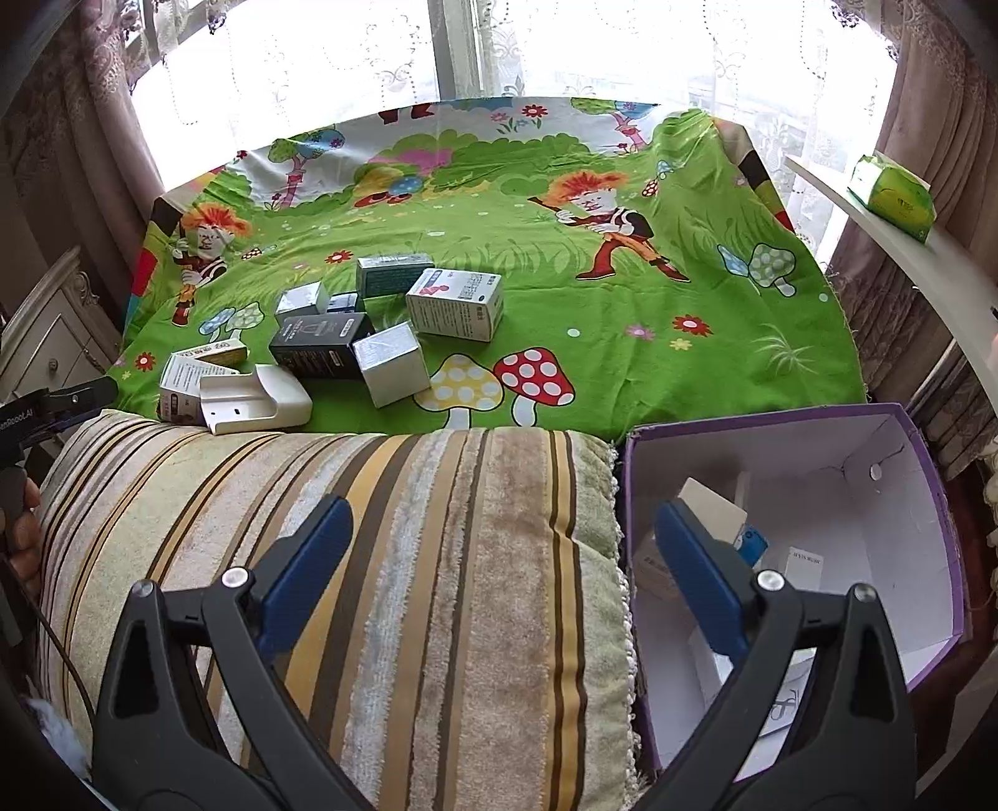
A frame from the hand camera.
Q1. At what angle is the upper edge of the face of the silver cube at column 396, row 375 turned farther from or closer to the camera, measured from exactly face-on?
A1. 40° closer

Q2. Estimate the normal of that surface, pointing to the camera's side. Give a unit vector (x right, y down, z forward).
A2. (0.44, 0.67, -0.59)

